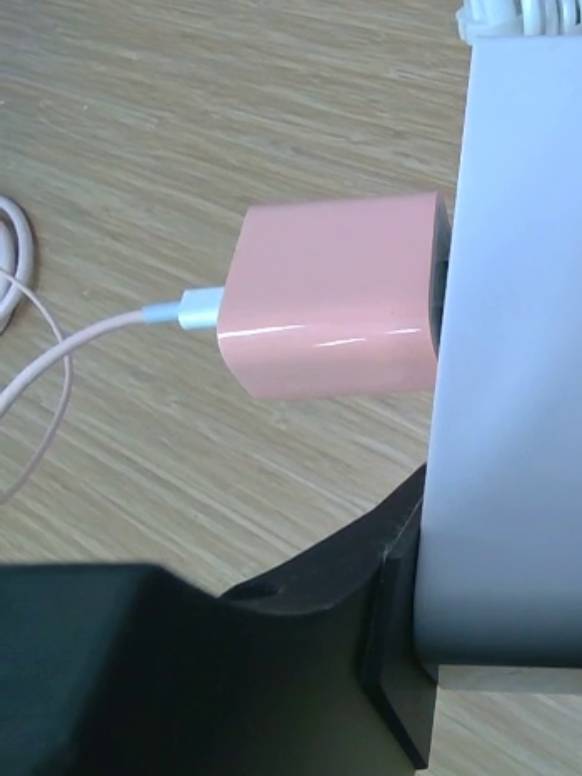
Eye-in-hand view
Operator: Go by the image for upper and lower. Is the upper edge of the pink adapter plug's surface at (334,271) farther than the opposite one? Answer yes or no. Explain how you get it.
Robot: Normal (right, down, forward): x=-0.38, y=-0.50, z=-0.78
Result: yes
